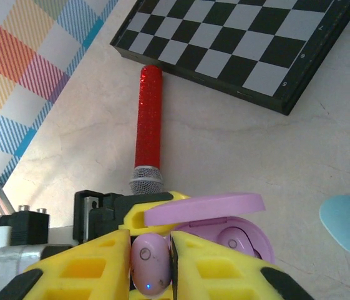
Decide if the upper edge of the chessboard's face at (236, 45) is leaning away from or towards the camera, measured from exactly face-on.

away from the camera

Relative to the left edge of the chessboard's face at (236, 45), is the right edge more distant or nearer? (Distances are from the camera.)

nearer

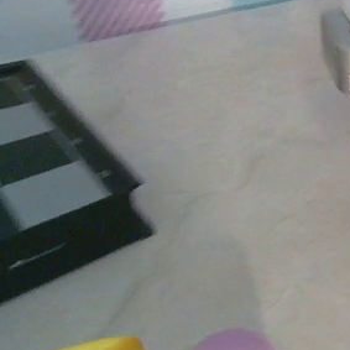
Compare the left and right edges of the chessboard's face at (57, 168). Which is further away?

the left edge

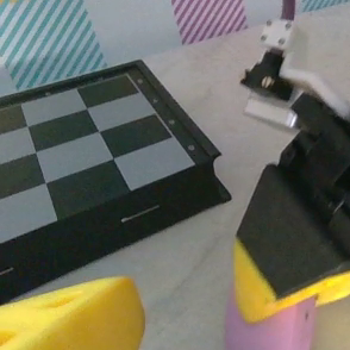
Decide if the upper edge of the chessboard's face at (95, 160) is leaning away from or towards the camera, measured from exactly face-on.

away from the camera

